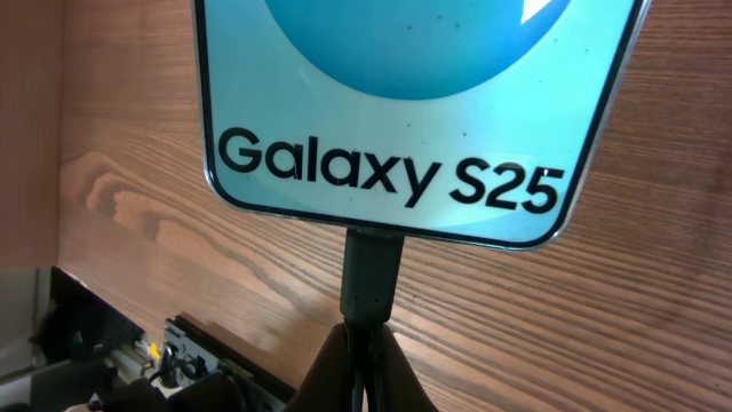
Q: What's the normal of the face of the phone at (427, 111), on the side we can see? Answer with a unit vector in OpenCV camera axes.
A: (-0.12, 0.39, -0.91)
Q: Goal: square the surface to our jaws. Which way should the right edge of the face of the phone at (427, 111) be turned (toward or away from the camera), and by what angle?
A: turn it 7 deg away from the camera
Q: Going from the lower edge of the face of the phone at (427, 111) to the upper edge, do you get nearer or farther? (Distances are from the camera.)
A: nearer
